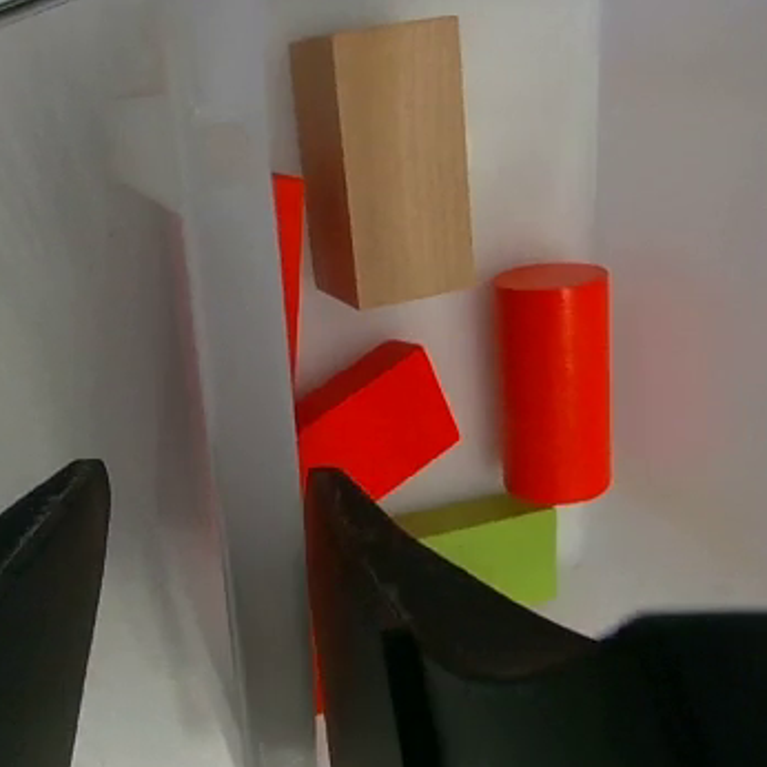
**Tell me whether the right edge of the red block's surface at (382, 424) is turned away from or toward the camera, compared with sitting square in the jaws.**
away from the camera

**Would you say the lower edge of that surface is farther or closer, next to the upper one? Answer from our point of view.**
farther

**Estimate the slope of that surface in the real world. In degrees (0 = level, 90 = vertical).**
8 degrees

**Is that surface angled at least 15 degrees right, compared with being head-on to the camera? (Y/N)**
Y

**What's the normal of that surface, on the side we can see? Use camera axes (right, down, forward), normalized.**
[0.54, 0.19, -0.82]

